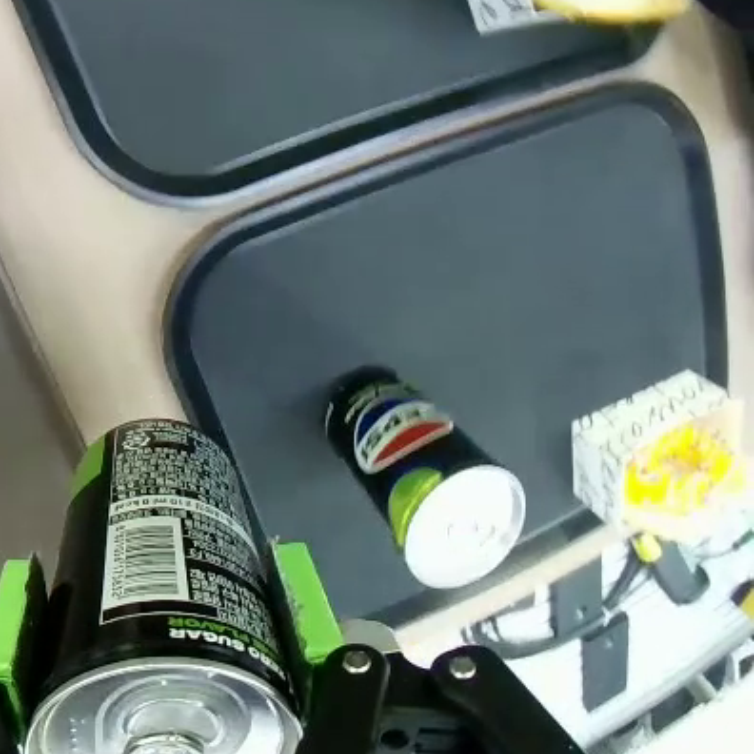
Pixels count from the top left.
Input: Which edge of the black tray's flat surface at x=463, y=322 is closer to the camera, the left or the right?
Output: left
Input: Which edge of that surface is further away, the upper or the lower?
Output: lower
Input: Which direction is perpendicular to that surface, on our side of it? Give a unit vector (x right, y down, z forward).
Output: (0.35, 0.34, -0.87)
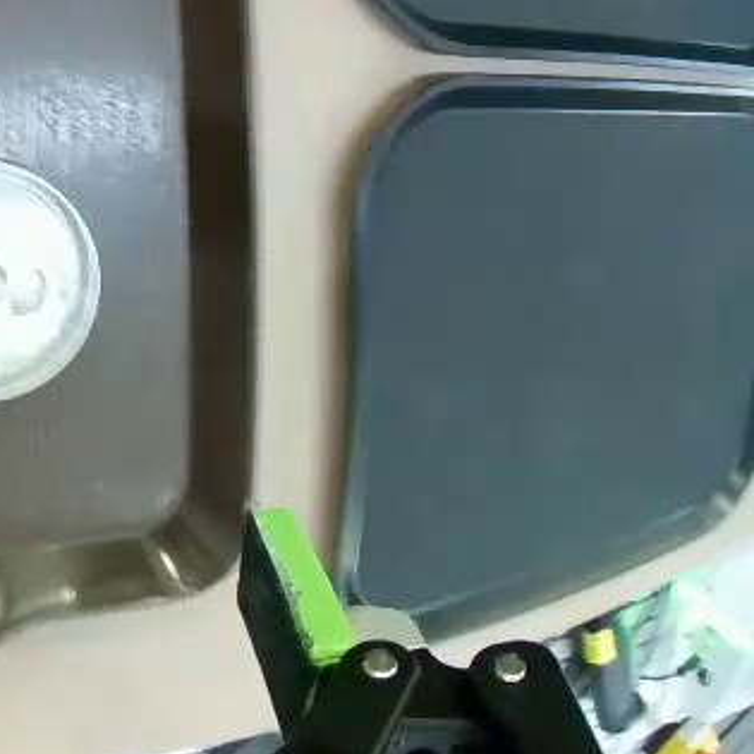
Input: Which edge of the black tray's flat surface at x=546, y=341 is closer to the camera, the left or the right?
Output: left
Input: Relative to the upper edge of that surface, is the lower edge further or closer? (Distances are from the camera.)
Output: further
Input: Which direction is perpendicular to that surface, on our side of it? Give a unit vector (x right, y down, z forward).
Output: (0.52, 0.30, -0.80)
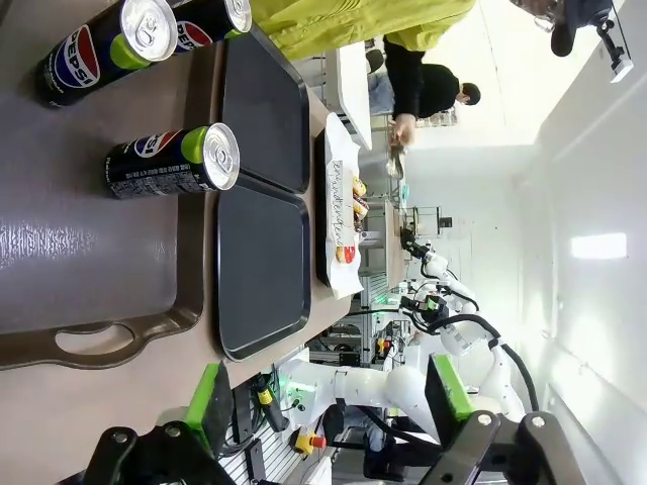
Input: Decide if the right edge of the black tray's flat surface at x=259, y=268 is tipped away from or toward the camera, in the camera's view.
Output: away
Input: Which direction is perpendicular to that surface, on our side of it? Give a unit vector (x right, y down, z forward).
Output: (0.95, -0.03, -0.31)
